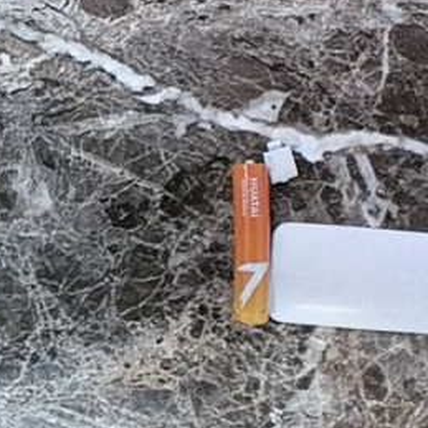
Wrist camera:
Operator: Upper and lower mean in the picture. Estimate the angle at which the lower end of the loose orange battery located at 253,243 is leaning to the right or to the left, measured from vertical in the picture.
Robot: 1° to the left
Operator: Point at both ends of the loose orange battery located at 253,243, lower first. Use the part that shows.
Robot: 249,324 and 252,162
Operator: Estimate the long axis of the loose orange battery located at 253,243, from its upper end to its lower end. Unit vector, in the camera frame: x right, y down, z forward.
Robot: (0.00, 1.00, -0.03)
